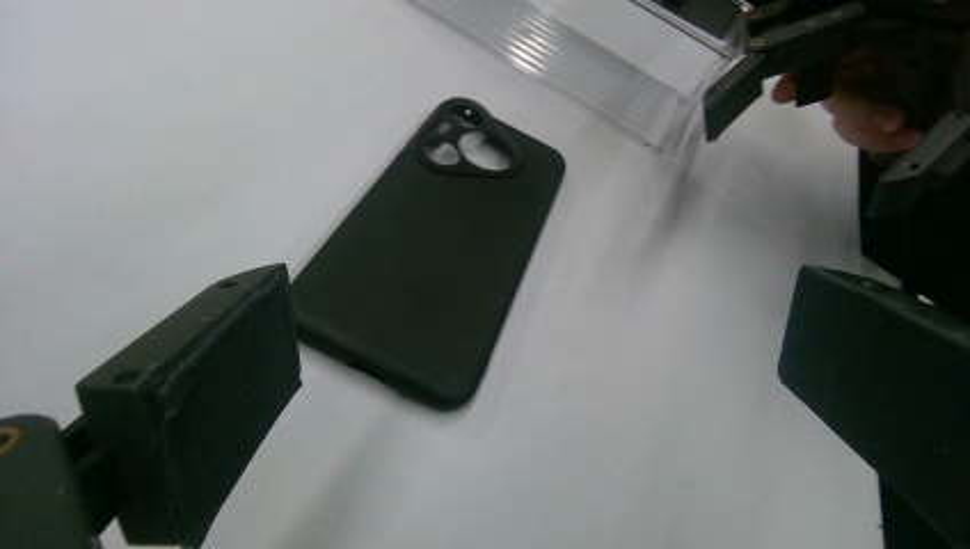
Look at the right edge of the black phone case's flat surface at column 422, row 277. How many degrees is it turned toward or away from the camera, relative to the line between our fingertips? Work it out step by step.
Normal (right, down, forward): x=0.30, y=-0.55, z=-0.78
Line between the fingertips: x=1.00, y=0.00, z=0.00
Result: away from the camera by 18°
